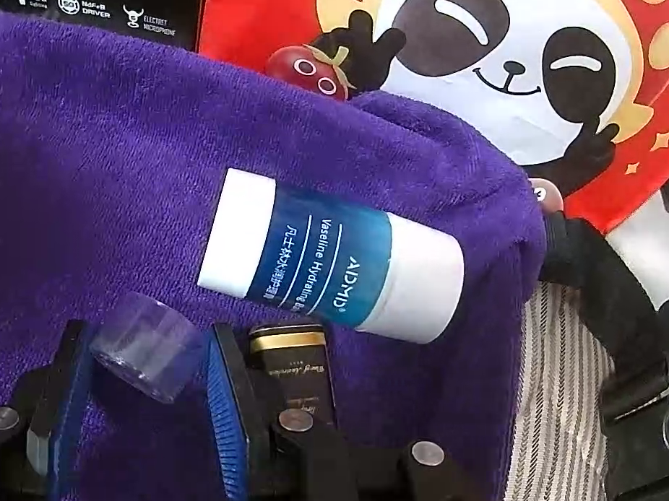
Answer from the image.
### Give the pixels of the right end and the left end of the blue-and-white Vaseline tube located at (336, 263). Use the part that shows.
(460, 304) and (210, 222)

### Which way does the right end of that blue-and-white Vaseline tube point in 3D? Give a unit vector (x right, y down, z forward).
x=0.91, y=0.30, z=0.28

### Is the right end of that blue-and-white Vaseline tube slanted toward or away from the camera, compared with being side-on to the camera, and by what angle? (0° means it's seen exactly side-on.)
Away by 19 degrees

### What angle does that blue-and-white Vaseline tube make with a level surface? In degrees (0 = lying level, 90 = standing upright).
2 degrees

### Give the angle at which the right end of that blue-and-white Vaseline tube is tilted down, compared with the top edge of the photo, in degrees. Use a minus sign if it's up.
18

